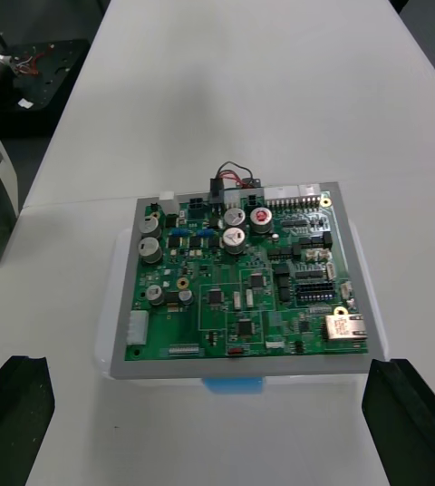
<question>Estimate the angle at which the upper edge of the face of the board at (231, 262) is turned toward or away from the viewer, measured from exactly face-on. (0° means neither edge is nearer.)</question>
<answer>26 degrees away.</answer>
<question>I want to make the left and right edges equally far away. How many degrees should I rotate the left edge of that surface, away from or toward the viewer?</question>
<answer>Turn it 7 degrees toward the viewer.</answer>
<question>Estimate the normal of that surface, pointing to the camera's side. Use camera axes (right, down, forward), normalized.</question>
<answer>(-0.14, -0.48, -0.86)</answer>
